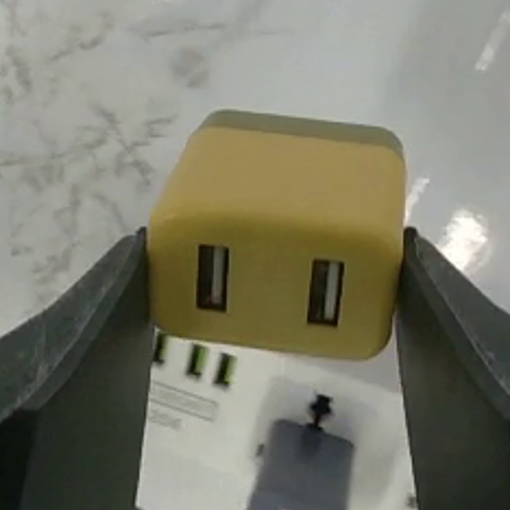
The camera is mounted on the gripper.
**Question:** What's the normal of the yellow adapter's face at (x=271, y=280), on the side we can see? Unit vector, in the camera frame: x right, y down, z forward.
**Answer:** (-0.14, 0.48, -0.87)

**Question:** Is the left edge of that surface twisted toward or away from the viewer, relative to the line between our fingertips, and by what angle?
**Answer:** away by 7 deg

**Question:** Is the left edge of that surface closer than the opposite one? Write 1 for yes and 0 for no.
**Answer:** 0

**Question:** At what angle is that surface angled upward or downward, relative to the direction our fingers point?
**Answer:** up by 29 deg

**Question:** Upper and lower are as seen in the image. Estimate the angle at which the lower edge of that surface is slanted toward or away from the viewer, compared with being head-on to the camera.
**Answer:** away by 30 deg

